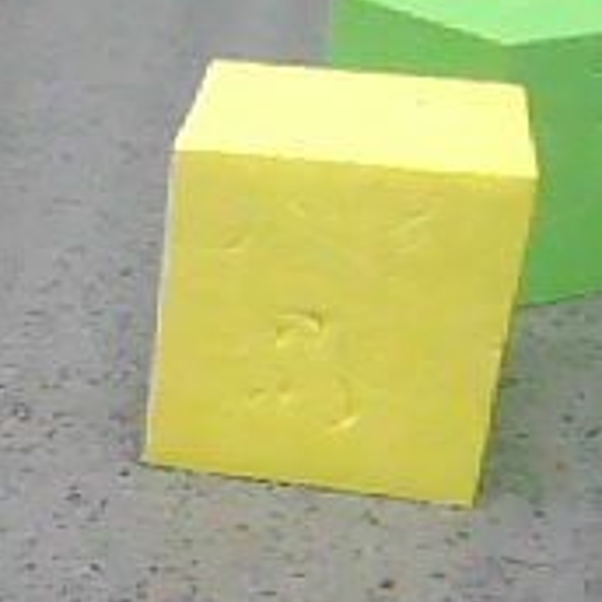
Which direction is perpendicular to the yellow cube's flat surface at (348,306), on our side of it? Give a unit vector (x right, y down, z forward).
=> x=-0.07, y=0.36, z=-0.93
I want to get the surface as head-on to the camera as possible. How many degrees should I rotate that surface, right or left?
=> Turn it 3 degrees right.
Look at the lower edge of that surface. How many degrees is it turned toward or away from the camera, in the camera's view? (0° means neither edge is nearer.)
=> 21 degrees away from the camera.
